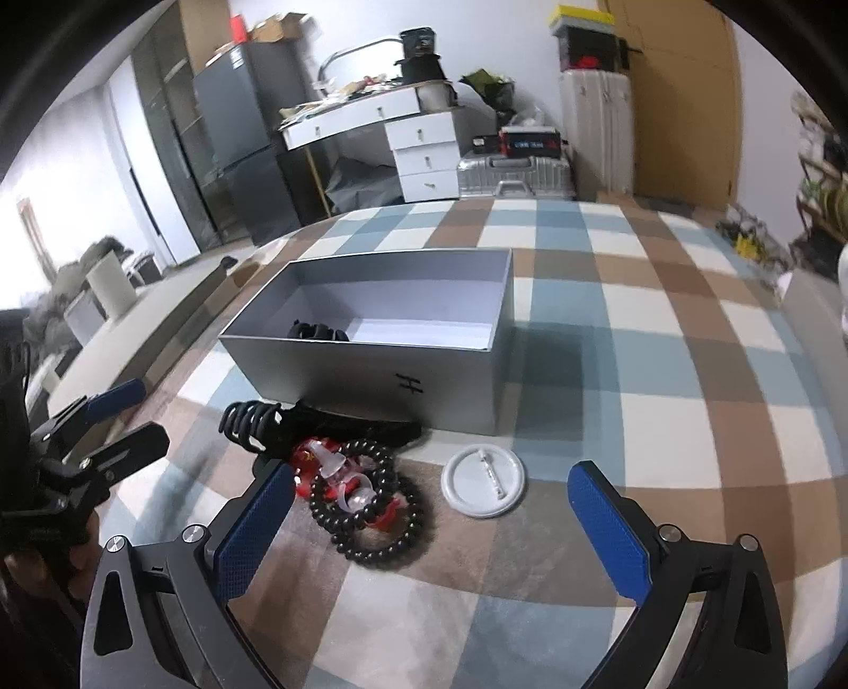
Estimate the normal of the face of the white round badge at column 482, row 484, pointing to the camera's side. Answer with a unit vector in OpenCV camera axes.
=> (-0.23, -0.76, -0.61)
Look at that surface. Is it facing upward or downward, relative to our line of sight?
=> Up.
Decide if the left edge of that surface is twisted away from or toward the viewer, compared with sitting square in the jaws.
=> Away.
